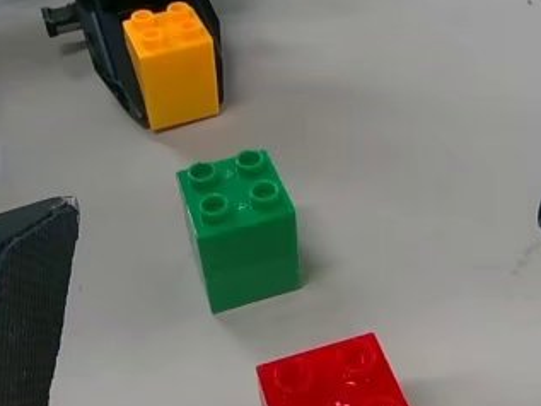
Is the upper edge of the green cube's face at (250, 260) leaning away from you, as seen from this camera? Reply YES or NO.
NO
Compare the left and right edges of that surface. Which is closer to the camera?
The left edge
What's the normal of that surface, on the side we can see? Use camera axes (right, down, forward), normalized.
(0.29, 0.68, -0.67)
